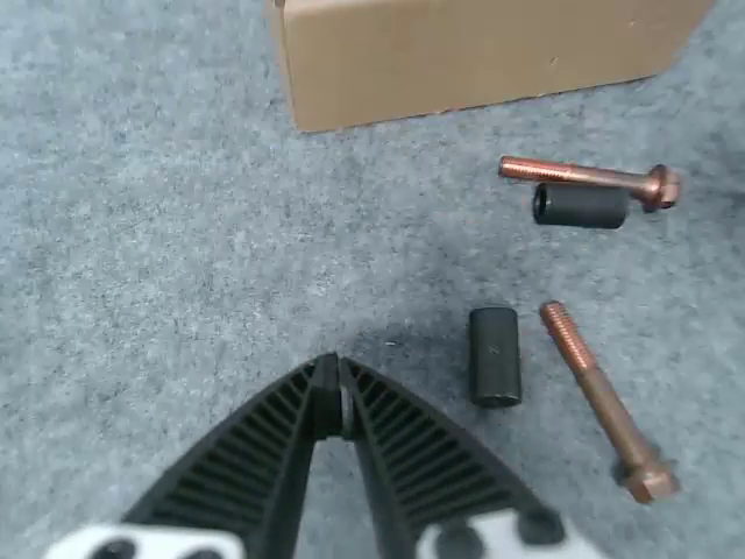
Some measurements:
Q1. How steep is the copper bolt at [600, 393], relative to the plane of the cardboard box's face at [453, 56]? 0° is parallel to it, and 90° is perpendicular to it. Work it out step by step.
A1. Ends: upper [547, 302]; lower [661, 498]
Axis, lower to upper (right, down, forward): (-0.34, -0.82, 0.46)
Other normal: (0.24, 0.90, -0.36)
Result: 81 degrees.

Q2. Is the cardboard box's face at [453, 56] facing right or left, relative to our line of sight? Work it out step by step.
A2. Normal (right, down, forward): (0.24, 0.90, -0.36)
Result: Right.

